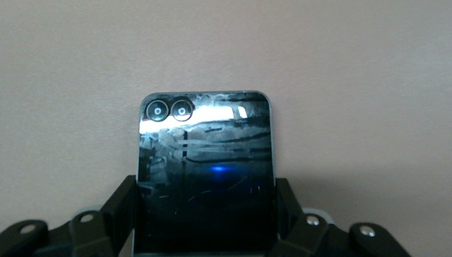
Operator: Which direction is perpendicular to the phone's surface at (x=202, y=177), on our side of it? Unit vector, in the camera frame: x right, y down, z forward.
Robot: x=-0.01, y=-0.08, z=-1.00
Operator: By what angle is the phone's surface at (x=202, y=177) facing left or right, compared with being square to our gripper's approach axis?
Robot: 1 deg left
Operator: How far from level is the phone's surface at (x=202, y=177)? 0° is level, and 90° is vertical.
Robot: 1 deg
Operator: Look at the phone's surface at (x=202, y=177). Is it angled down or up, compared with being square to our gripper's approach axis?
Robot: up
